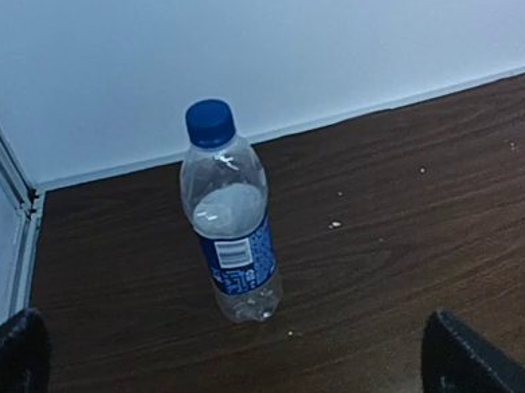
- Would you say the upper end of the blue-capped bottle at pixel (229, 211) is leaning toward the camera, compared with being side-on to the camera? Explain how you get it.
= Ends: upper (204, 100); lower (255, 322)
Axis, lower to upper (right, down, forward): x=-0.12, y=-0.75, z=-0.65
Result: Yes
